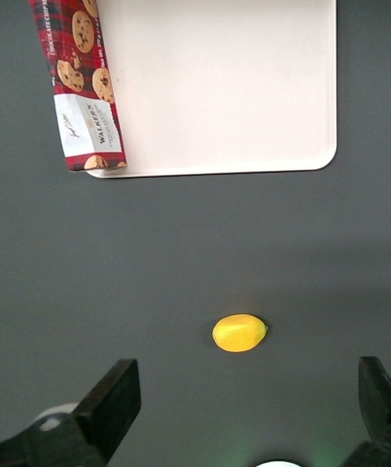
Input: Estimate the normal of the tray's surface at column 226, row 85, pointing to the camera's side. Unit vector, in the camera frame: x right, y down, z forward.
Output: x=-0.21, y=0.22, z=-0.95
